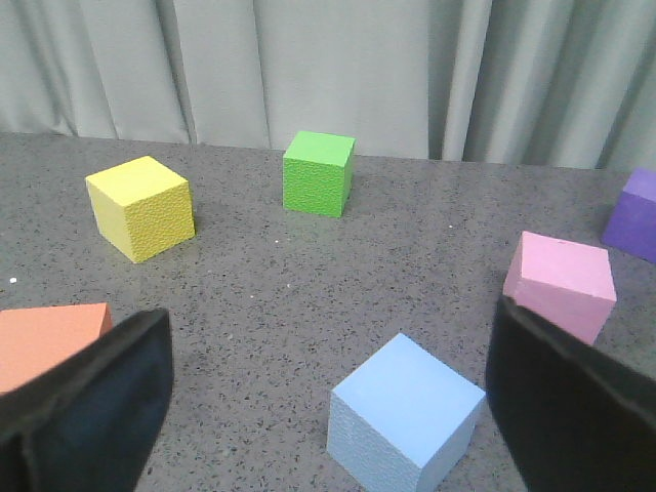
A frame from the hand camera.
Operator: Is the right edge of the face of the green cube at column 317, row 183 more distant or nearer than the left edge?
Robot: Nearer.
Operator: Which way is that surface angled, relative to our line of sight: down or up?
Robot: Down.
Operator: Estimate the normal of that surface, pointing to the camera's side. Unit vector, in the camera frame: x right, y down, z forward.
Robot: [-0.21, 0.61, -0.76]
